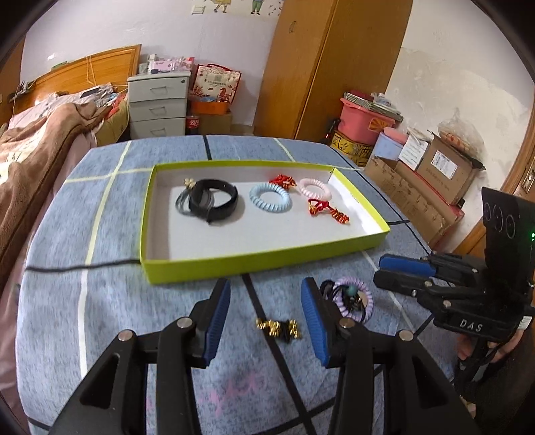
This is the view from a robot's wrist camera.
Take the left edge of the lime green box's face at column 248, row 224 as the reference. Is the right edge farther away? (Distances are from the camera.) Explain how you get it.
Normal (right, down, forward): [0.23, -0.71, -0.66]
Result: Yep
